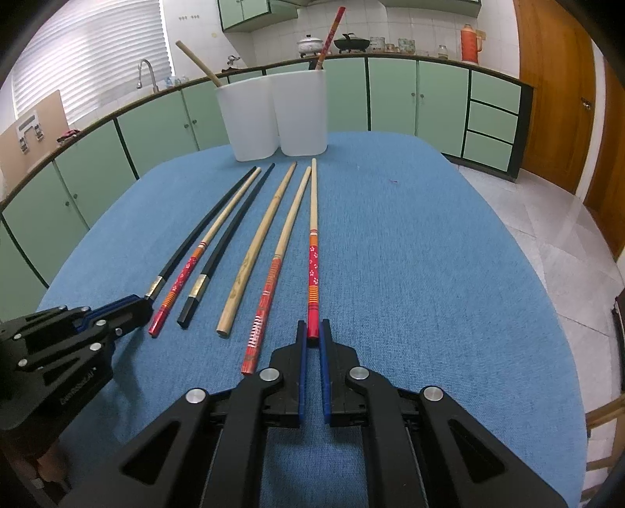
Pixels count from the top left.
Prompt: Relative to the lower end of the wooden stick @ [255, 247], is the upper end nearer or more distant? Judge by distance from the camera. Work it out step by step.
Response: Ends: upper [295, 161]; lower [220, 336]
Axis, lower to upper (right, down, forward): x=0.12, y=-0.68, z=0.72
Result: More distant

